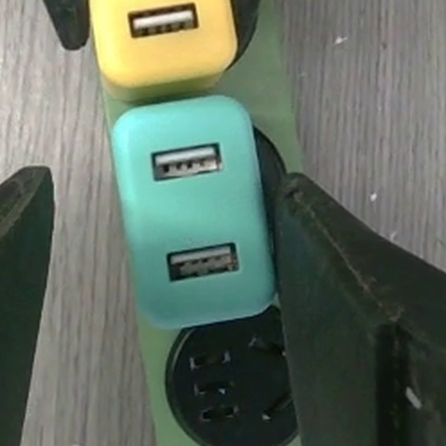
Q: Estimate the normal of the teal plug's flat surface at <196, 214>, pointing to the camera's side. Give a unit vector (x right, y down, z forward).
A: (0.12, 0.12, -0.99)
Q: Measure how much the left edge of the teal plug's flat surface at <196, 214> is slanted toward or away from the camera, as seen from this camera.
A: 5 deg toward the camera
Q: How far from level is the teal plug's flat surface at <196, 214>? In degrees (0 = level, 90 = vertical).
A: 2 deg
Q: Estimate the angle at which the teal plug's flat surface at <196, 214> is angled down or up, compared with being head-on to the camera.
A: 6 deg down
